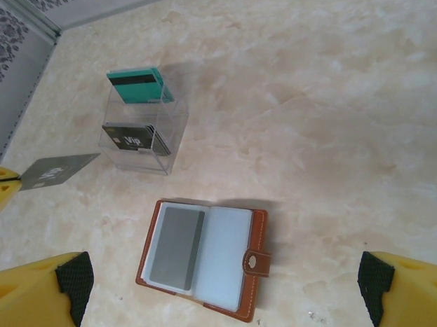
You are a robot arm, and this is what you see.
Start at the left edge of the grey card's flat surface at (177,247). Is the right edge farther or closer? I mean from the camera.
closer
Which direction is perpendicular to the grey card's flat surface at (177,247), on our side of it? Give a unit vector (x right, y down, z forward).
[-0.41, -0.35, -0.84]
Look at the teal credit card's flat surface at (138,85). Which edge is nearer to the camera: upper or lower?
the upper edge
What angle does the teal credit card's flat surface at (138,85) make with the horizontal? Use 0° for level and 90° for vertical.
65 degrees
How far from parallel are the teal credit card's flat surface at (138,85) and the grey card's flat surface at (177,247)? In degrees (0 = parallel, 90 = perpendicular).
65 degrees
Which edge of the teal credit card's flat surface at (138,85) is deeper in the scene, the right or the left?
the left edge
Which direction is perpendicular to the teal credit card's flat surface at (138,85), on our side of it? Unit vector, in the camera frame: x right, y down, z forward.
[-0.41, 0.70, -0.59]
